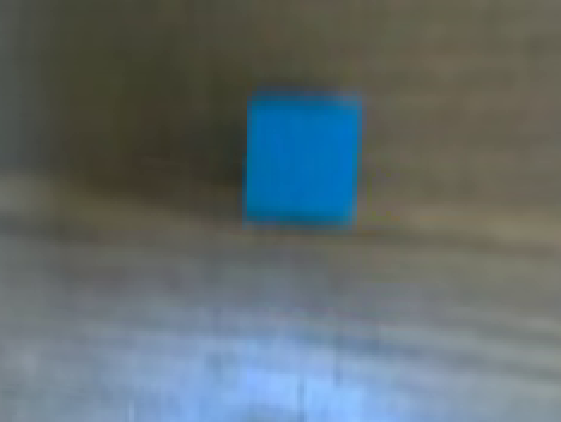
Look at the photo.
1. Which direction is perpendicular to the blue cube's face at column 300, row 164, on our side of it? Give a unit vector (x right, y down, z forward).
[0.02, -0.11, -0.99]
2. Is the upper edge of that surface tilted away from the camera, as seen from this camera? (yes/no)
yes
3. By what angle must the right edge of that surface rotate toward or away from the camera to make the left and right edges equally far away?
turn it 2 deg toward the camera
